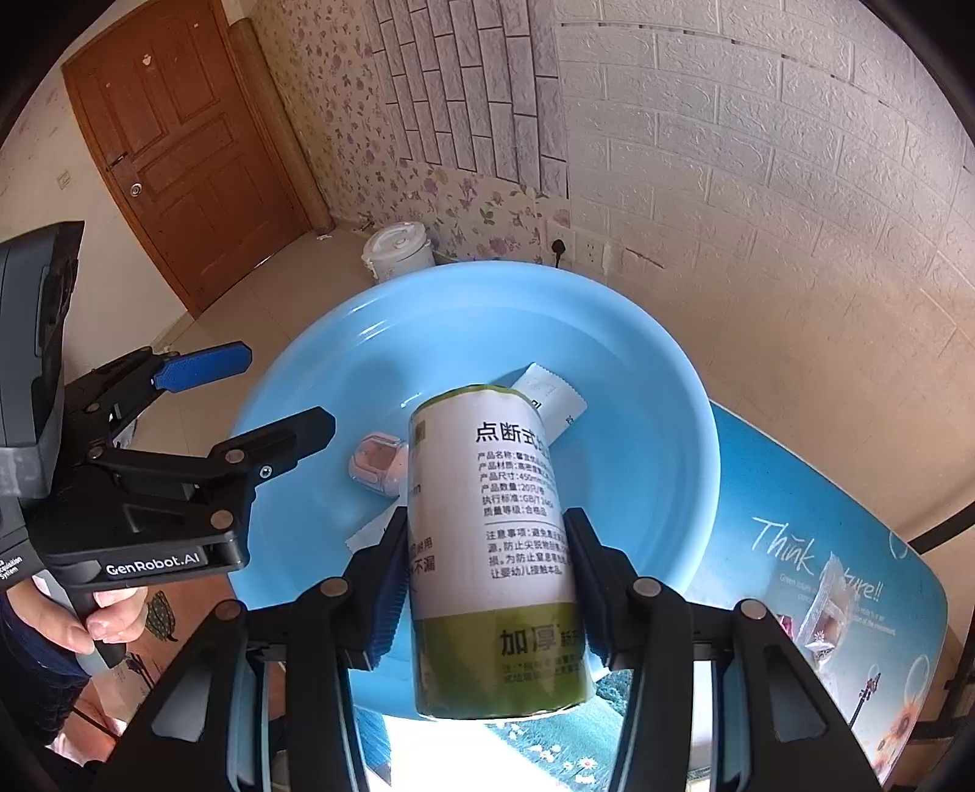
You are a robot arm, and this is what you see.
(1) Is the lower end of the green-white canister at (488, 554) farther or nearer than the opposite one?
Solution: Nearer
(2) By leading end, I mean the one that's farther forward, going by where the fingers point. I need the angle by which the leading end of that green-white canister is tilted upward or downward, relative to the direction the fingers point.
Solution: 44° upward
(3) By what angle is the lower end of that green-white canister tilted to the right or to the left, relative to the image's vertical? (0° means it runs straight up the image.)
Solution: 7° to the right
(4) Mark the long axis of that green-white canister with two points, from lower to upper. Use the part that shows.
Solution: (509, 718) and (469, 385)
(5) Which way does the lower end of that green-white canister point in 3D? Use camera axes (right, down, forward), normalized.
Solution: (0.11, 0.81, -0.57)
